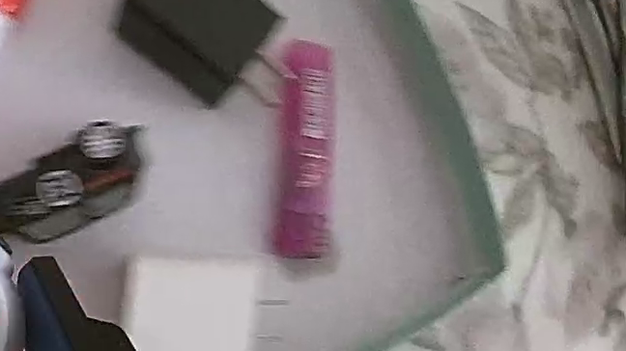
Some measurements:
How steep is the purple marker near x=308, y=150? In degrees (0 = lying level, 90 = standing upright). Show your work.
Ends: upper x=309, y=40; lower x=297, y=258
Axis, lower to upper (right, down, forward): x=0.06, y=-0.96, z=0.26
Up: x=0.40, y=-0.23, z=-0.89
Result: 1°
